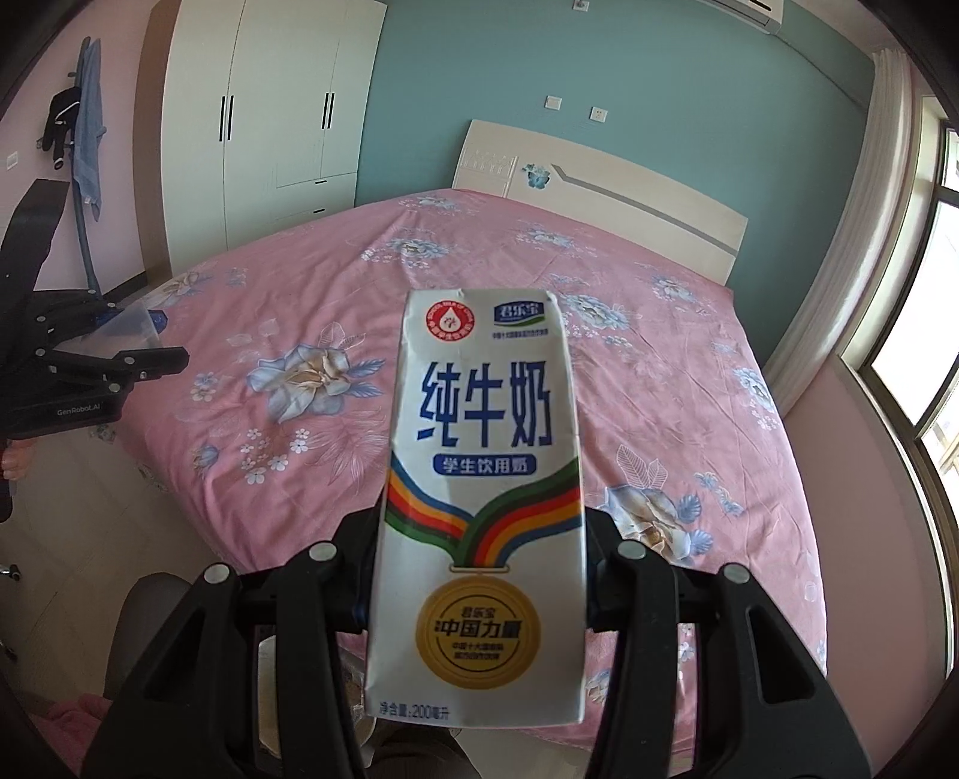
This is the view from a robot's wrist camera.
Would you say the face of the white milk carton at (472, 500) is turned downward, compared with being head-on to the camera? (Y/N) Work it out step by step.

Normal (right, down, forward): [-0.03, -0.47, -0.88]
Result: N

